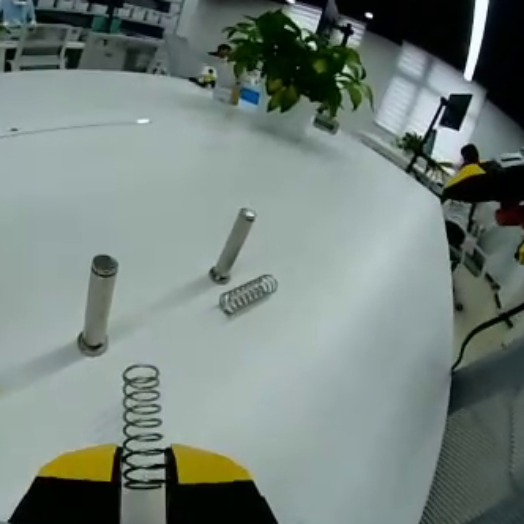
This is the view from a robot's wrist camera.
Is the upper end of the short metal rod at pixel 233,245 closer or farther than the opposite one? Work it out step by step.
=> Ends: upper 249,209; lower 216,282
Axis, lower to upper (right, down, forward): (0.42, -0.75, -0.51)
Result: Closer
